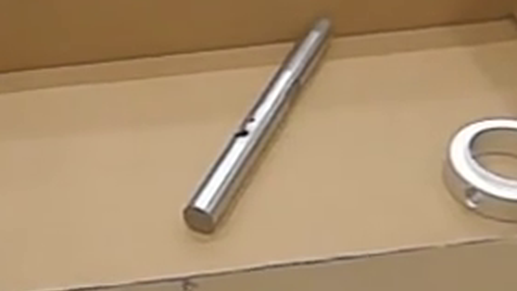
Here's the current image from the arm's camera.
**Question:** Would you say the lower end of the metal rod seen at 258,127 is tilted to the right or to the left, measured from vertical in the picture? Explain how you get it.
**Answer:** Ends: lower 192,230; upper 328,19
Result: Left.

